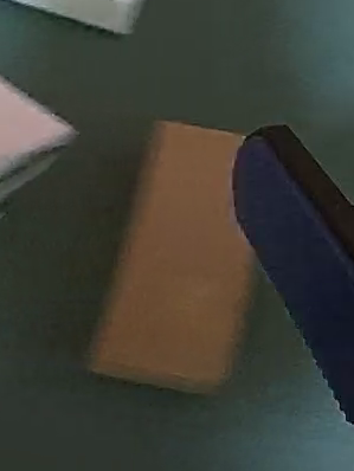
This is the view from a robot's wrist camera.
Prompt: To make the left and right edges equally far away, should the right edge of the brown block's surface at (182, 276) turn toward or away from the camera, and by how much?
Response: turn it 13° toward the camera

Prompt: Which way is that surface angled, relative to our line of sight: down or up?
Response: up

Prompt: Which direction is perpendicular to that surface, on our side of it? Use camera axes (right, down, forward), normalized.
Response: [0.20, -0.35, -0.92]

